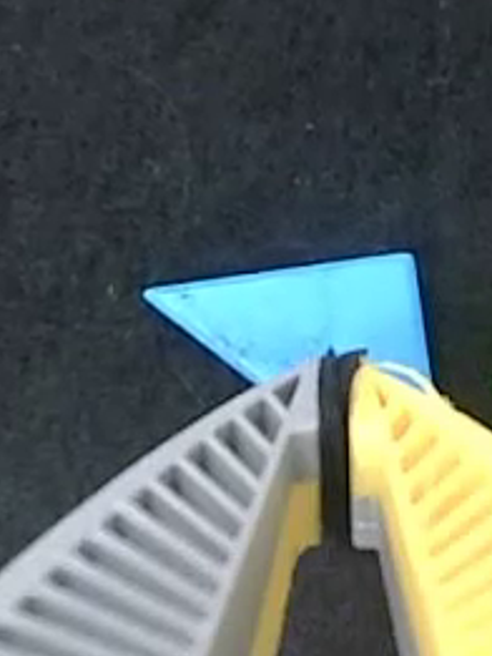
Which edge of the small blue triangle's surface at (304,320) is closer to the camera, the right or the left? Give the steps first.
Normal (right, down, forward): (-0.22, 0.00, -0.98)
Result: The right edge
